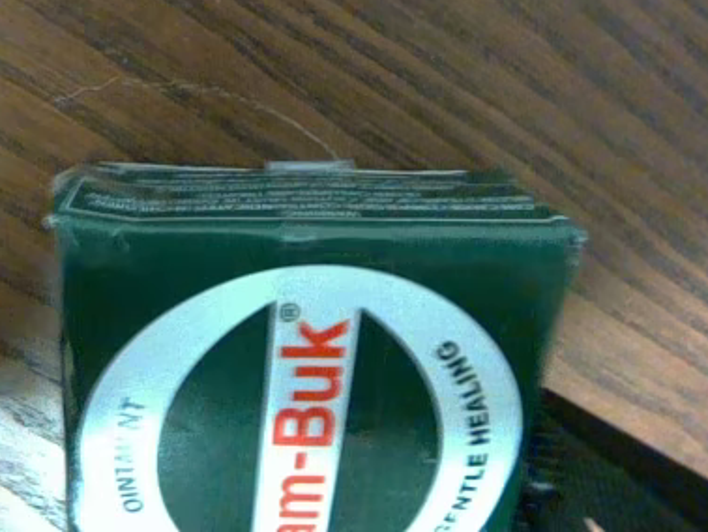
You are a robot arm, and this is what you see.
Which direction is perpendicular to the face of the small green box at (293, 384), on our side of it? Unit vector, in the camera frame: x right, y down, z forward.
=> (0.24, 0.43, -0.87)
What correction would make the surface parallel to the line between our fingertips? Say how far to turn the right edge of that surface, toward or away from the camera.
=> Turn it toward the camera by 2°.
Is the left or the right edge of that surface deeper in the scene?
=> Right.
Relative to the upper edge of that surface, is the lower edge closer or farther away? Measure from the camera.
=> Farther away.
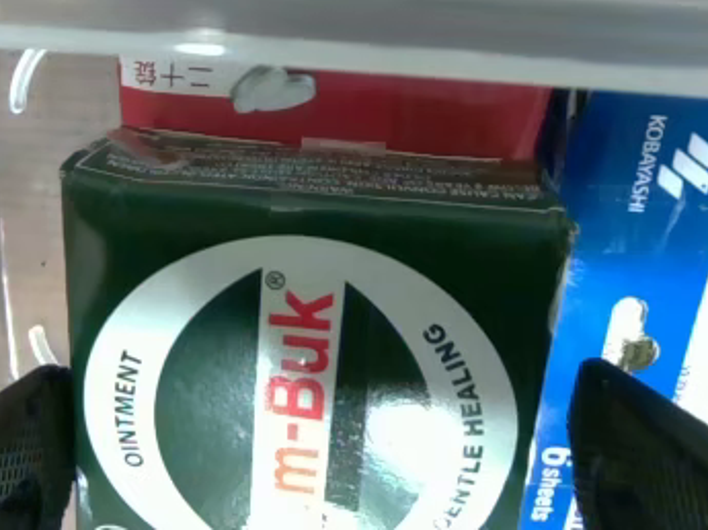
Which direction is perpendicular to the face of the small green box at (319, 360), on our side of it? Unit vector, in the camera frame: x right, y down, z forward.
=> (-0.01, 0.41, -0.91)
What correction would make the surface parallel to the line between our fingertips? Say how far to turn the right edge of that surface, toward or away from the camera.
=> Turn it away from the camera by 4°.
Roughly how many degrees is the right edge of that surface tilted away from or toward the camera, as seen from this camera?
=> Toward by 4°.
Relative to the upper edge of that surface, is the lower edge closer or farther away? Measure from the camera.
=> Farther away.
